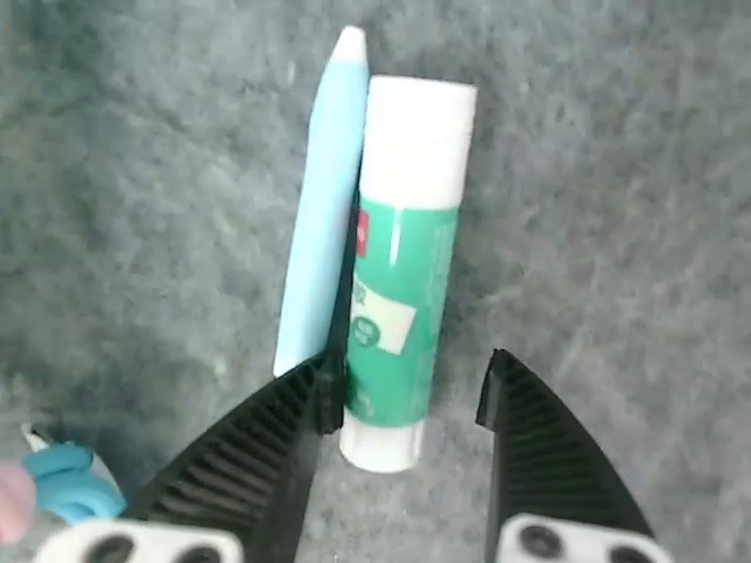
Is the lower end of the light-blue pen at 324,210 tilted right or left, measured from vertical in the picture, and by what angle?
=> 9° left
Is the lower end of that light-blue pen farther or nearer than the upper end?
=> farther
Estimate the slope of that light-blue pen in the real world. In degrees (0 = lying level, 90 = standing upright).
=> 0°
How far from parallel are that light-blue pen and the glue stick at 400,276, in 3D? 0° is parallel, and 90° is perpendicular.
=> 6°
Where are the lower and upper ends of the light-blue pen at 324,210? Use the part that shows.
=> 296,378 and 353,26
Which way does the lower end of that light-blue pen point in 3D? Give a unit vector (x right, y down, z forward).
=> (-0.19, 0.93, 0.31)
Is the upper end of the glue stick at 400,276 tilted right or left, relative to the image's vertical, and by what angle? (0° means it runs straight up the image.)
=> 6° right
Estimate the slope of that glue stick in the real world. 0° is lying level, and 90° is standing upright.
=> 2°
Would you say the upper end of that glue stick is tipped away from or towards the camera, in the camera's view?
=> towards the camera
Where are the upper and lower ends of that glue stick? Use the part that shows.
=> 422,79 and 378,472
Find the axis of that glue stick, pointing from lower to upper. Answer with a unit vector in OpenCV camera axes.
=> (0.09, -0.94, -0.34)
